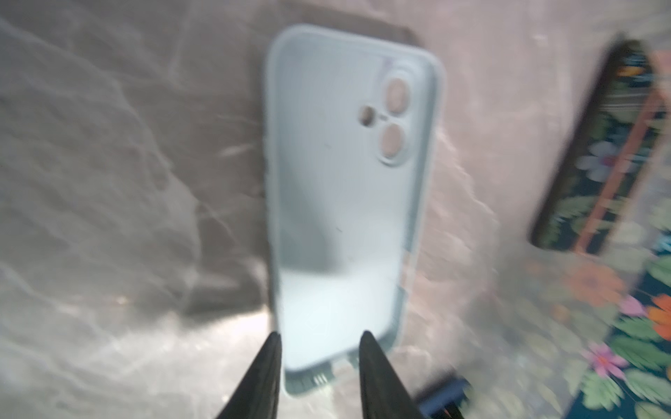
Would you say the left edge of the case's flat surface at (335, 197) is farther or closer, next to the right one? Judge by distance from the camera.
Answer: closer
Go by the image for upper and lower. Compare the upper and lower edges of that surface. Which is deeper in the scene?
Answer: lower
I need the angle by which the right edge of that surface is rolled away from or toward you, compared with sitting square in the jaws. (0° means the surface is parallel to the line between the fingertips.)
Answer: 25° away
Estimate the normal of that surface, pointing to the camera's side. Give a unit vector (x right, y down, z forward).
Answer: (0.48, 0.29, -0.83)
